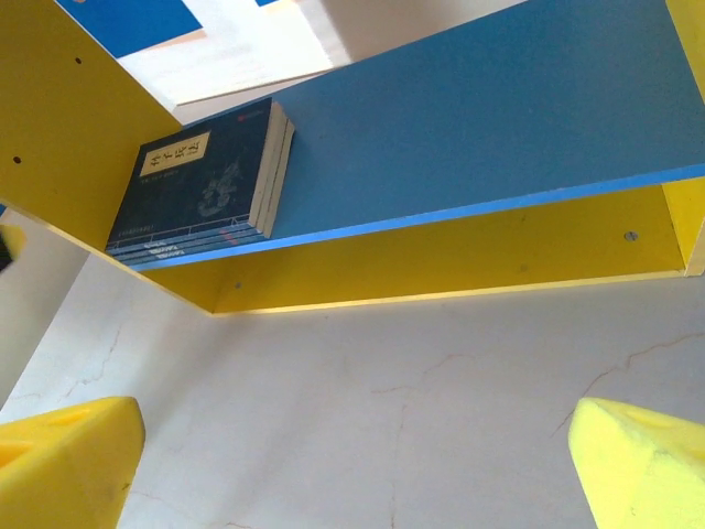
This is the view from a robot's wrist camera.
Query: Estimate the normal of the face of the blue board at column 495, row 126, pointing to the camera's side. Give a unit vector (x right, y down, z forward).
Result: x=-0.43, y=-0.43, z=-0.80
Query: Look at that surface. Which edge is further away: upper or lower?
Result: upper
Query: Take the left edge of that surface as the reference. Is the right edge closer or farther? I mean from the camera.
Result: closer
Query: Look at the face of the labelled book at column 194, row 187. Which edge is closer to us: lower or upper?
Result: lower
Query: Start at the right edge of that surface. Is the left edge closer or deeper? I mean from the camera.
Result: deeper
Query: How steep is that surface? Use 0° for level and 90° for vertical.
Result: 3°
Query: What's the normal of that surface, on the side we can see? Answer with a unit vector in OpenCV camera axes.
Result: x=-0.45, y=-0.39, z=-0.80
